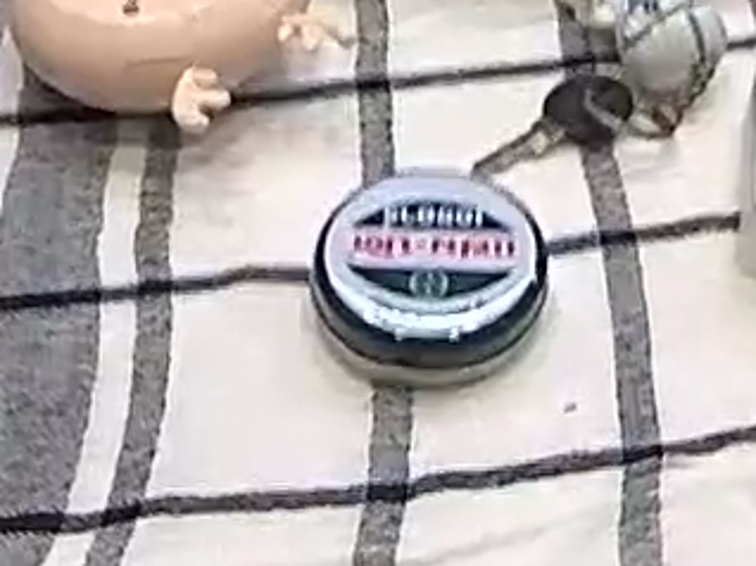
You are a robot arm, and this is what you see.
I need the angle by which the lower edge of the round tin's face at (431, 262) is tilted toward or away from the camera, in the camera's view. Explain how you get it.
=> Normal (right, down, forward): (0.01, -0.57, -0.82)
Result: toward the camera by 35 deg
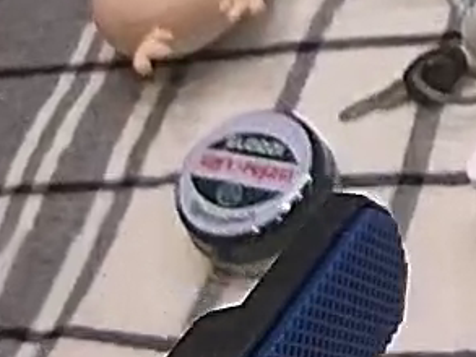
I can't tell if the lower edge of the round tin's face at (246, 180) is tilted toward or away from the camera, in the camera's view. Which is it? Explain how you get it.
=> Normal (right, down, forward): (-0.43, -0.59, -0.69)
Result: toward the camera
